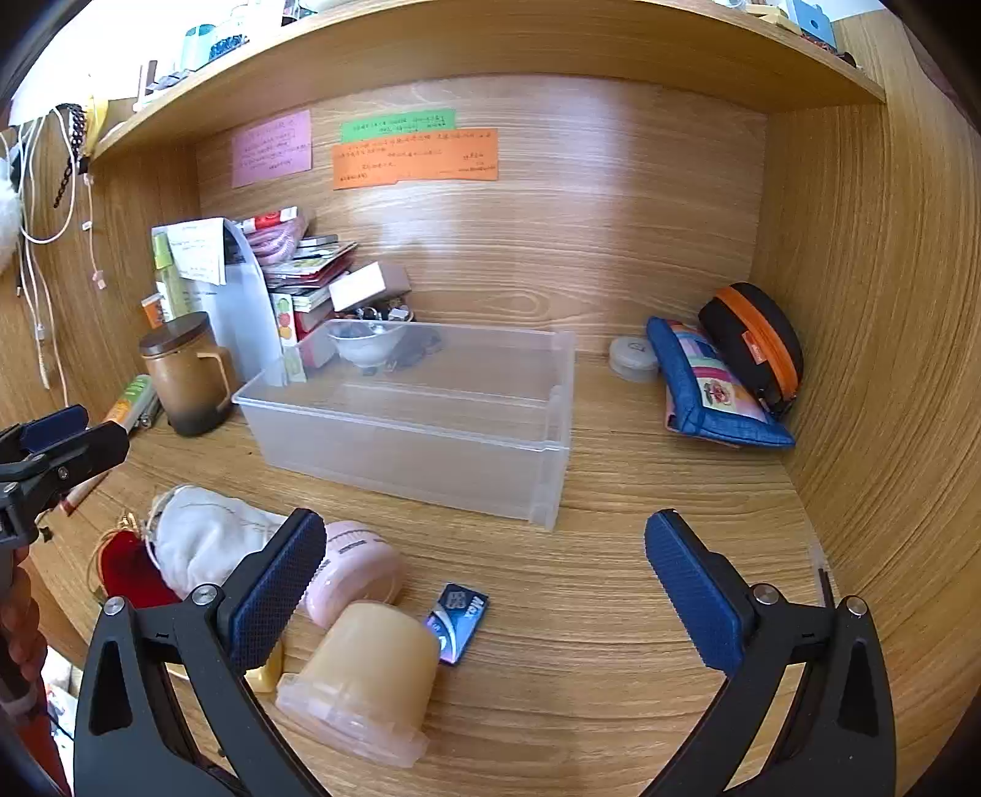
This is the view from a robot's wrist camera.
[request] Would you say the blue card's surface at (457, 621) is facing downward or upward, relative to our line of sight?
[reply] up
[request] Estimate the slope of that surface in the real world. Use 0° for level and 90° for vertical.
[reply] 7 degrees
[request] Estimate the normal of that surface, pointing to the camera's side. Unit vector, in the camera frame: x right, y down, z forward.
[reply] [0.03, -0.76, -0.65]
